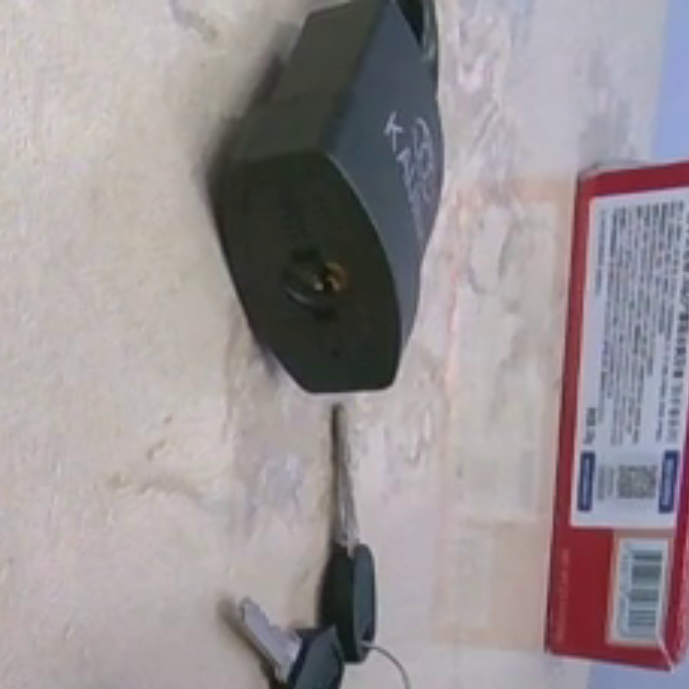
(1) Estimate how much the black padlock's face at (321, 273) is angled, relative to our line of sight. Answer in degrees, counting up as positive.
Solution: -42
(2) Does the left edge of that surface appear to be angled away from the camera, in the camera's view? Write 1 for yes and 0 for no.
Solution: 1
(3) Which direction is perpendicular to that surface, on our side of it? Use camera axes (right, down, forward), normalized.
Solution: x=-0.23, y=0.68, z=-0.69
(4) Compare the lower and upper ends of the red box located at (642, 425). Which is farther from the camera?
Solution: Lower
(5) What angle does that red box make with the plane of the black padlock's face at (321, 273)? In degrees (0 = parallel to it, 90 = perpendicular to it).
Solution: 32°
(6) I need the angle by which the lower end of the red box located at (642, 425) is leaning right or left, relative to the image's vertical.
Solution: Left by 5°
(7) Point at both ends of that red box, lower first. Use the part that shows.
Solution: (622, 667) and (664, 161)
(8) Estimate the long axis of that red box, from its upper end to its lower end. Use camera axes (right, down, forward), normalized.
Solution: x=0.07, y=0.98, z=0.17
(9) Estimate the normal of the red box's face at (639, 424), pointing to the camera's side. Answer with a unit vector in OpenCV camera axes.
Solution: x=-0.26, y=0.18, z=-0.95
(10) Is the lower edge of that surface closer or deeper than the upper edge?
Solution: Deeper
